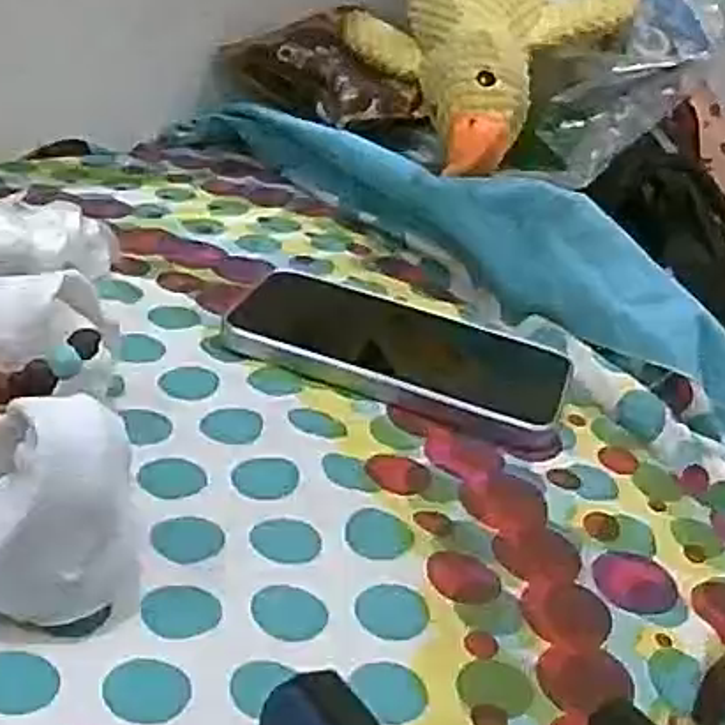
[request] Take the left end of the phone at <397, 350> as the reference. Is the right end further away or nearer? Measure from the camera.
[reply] nearer
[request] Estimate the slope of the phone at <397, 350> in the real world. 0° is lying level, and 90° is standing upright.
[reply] 0 deg
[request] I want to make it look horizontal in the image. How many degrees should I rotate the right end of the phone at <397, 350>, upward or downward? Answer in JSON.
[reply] {"turn": "up", "degrees": 18}
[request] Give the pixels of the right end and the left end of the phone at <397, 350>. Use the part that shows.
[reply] <561, 407> and <229, 296>
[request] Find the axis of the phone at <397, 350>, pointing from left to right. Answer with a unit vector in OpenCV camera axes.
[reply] (0.93, 0.30, -0.21)
